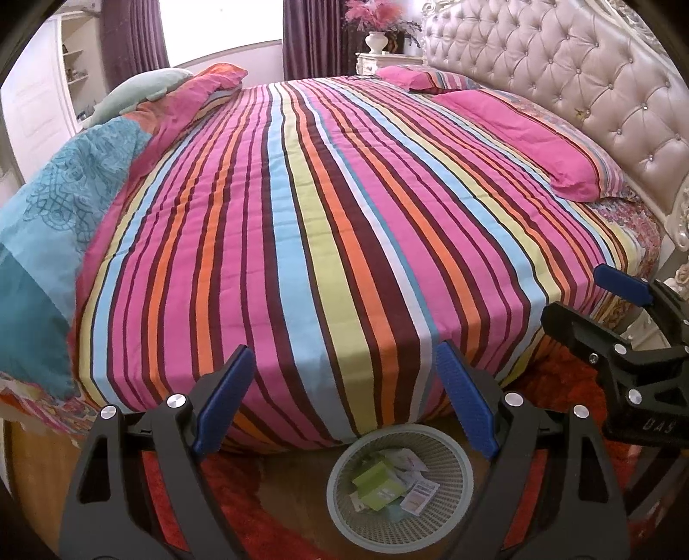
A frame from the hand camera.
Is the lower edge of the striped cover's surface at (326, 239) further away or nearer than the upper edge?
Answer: nearer
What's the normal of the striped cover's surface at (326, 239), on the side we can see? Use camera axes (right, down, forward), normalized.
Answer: x=0.00, y=-0.61, z=-0.79
